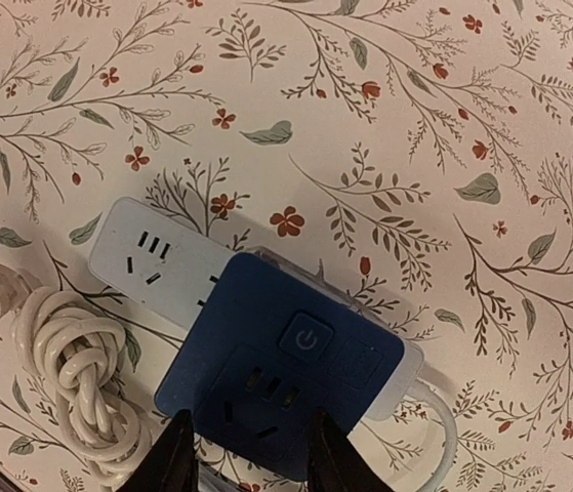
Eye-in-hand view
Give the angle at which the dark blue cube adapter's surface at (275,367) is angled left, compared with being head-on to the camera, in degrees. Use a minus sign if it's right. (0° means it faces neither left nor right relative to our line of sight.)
2
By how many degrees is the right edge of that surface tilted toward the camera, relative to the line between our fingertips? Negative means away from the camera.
6
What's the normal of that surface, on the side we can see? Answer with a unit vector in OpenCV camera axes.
(0.00, -0.02, -1.00)
